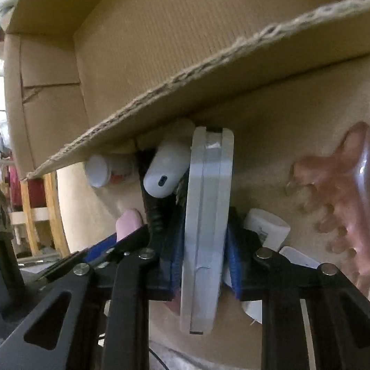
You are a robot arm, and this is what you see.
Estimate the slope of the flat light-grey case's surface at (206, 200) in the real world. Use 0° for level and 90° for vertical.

33 deg

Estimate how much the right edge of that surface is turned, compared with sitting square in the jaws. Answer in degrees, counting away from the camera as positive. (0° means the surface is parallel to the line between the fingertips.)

0

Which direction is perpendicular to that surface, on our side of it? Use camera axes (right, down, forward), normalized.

[-0.10, 0.04, -0.99]

